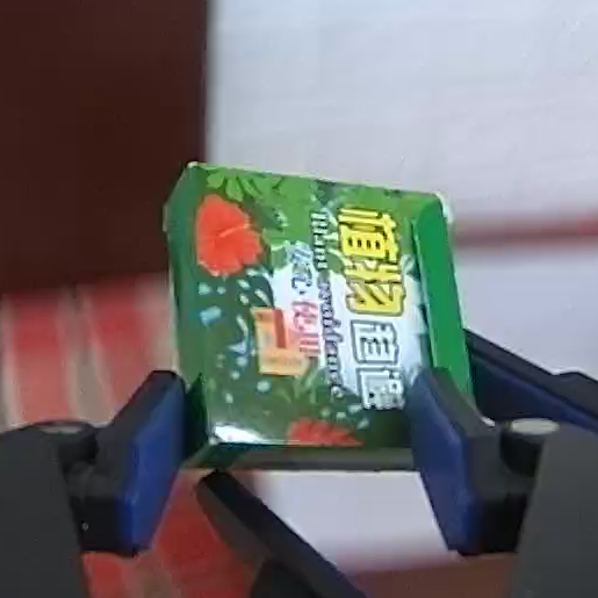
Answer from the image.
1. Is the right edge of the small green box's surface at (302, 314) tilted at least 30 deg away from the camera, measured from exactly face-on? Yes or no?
No
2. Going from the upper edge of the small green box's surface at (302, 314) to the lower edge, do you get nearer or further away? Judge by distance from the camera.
Nearer
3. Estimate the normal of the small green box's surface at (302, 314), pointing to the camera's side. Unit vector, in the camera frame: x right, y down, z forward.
[0.31, -0.34, -0.89]
